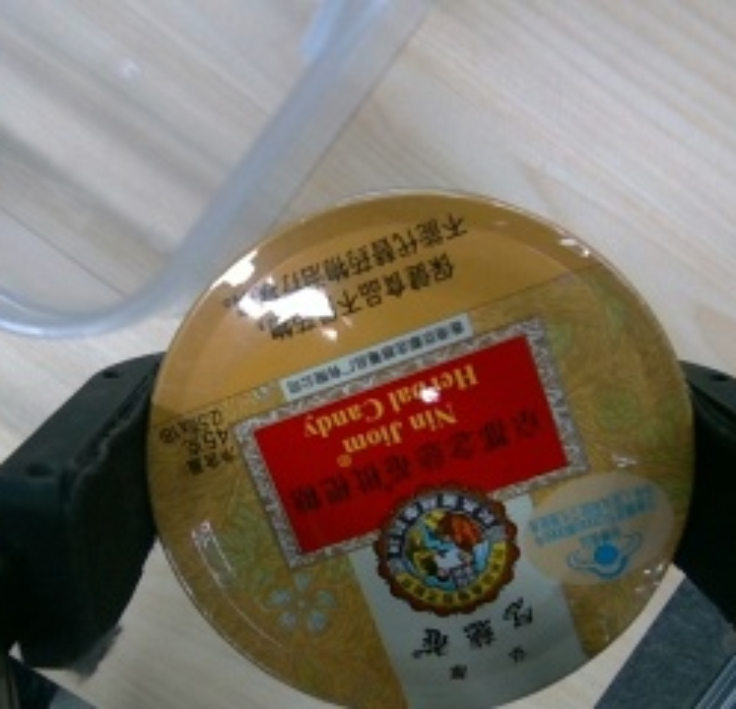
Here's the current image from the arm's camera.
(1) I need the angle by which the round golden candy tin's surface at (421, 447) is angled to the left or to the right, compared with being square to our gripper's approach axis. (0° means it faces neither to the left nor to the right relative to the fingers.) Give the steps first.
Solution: Normal (right, down, forward): [0.02, 0.16, -0.99]
Fingers: [-0.03, -0.31, 0.95]
Result: 1 degree left
